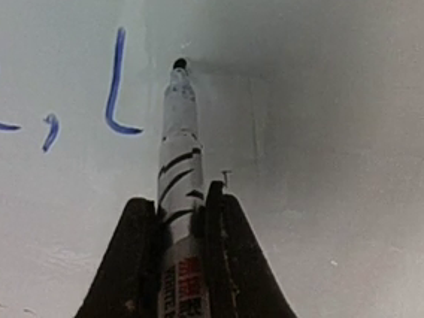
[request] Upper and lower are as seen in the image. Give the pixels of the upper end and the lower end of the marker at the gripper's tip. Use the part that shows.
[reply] 179,58 and 182,317
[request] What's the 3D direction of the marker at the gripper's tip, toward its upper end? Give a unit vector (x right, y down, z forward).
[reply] x=-0.06, y=-0.55, z=0.84
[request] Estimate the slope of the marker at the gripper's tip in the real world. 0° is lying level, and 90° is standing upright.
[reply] 36 degrees
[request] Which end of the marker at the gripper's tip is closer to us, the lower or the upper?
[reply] the lower end
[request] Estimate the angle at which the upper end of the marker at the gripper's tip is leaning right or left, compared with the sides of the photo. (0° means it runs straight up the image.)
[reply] 1 degree left
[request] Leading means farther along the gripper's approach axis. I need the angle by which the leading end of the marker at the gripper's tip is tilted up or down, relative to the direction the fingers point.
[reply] 15 degrees down
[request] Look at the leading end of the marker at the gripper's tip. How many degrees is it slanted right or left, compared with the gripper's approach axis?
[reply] 0 degrees
